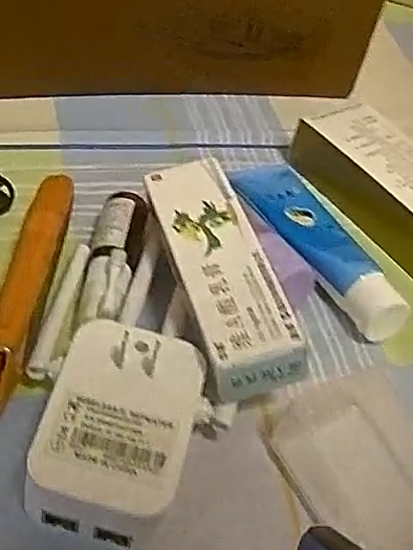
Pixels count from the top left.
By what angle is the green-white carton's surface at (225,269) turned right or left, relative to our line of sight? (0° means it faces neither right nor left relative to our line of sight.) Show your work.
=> Normal (right, down, forward): x=-0.07, y=-0.67, z=-0.74
Result: 4 deg left
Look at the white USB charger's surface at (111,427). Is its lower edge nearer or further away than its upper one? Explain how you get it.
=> Normal (right, down, forward): x=0.21, y=-0.68, z=-0.70
Result: Nearer
